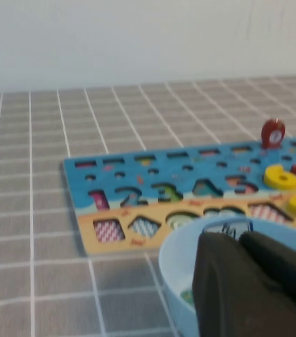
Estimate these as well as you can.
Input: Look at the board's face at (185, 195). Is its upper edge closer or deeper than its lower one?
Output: deeper
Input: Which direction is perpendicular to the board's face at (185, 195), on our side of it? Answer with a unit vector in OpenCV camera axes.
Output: (0.04, -0.88, -0.48)
